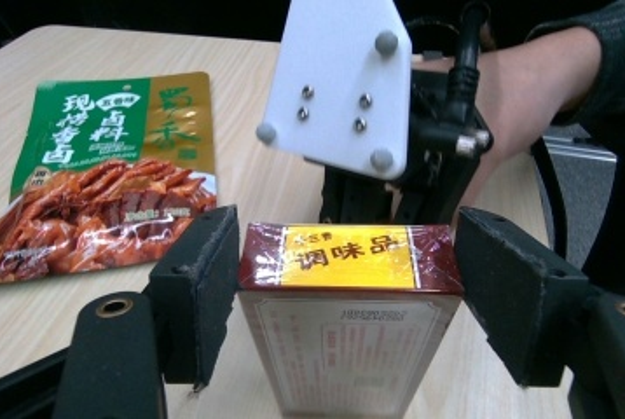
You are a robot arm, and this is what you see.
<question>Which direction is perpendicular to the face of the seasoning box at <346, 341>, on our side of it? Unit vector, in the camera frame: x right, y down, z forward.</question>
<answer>[-0.04, 0.69, -0.72]</answer>
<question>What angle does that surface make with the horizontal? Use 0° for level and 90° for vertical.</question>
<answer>84 deg.</answer>
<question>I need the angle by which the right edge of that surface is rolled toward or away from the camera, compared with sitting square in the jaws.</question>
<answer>2 deg toward.</answer>
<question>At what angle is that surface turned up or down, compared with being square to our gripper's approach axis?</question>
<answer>25 deg down.</answer>
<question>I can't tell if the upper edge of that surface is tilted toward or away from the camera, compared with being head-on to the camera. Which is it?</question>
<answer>Toward.</answer>
